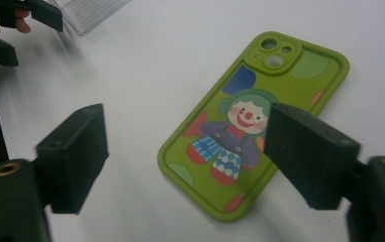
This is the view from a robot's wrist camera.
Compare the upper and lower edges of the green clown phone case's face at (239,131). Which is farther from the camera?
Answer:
Upper.
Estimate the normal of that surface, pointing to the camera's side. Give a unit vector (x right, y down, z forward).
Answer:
(-0.22, -0.42, -0.88)
